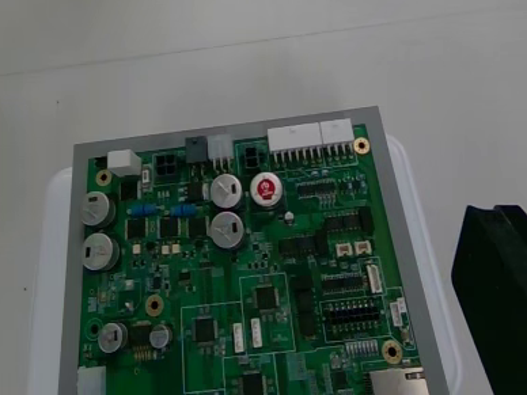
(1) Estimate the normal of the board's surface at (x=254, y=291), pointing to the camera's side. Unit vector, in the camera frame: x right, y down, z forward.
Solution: x=-0.06, y=-0.12, z=-0.99
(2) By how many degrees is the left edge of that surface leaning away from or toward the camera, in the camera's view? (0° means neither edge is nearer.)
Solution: away by 5°
